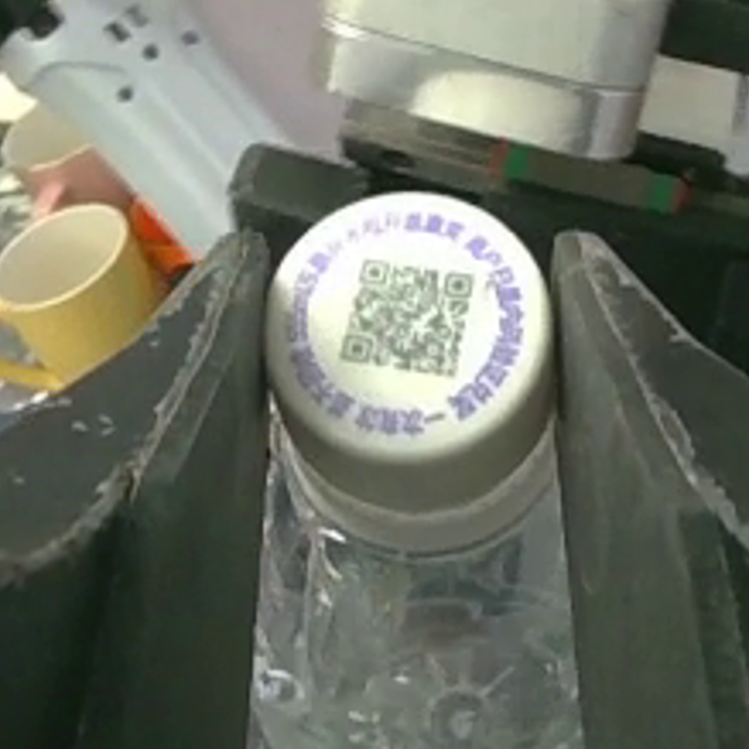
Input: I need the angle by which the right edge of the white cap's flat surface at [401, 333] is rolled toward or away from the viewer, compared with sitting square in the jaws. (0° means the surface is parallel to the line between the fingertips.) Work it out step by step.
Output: Normal (right, down, forward): x=-0.04, y=-0.38, z=-0.92
Line between the fingertips: x=1.00, y=0.00, z=-0.05
Result: 0 degrees
